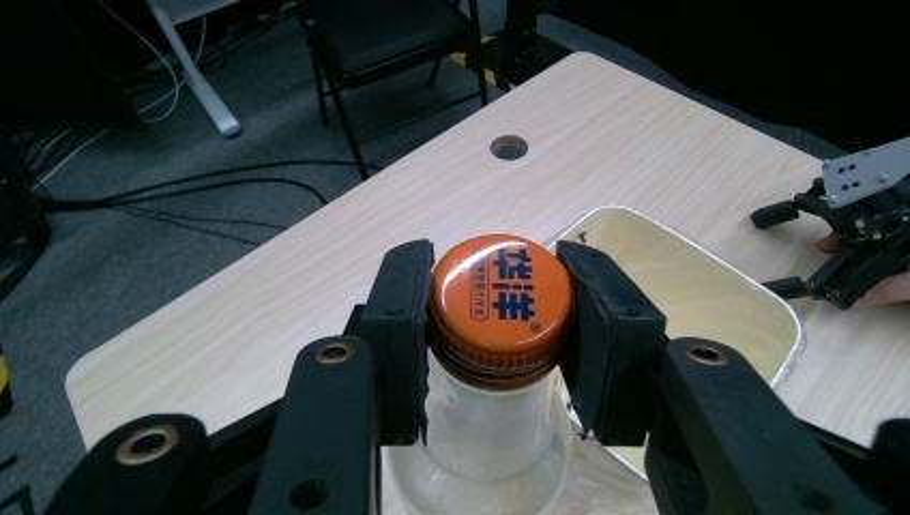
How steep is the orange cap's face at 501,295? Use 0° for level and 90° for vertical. 6°
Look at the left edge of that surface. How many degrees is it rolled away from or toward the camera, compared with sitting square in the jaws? 0°
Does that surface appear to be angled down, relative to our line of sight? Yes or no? No
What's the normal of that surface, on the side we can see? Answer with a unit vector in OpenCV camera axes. [0.00, -0.65, -0.76]
